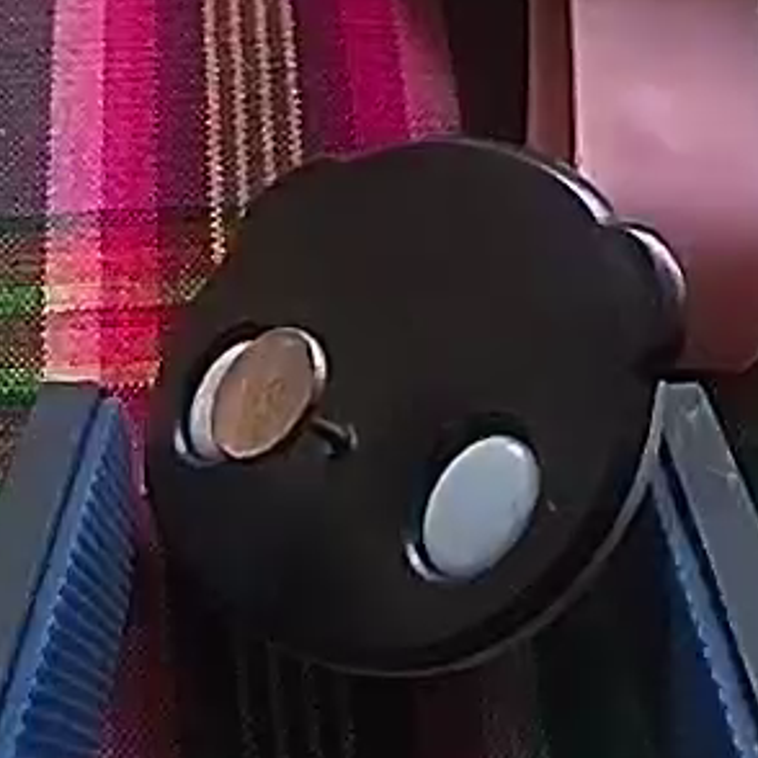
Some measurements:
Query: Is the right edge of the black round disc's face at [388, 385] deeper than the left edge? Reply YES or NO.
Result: NO
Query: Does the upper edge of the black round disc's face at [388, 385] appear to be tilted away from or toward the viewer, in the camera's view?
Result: away
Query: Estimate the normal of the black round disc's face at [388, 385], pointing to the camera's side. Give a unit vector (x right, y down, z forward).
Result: x=-0.38, y=-0.27, z=-0.88
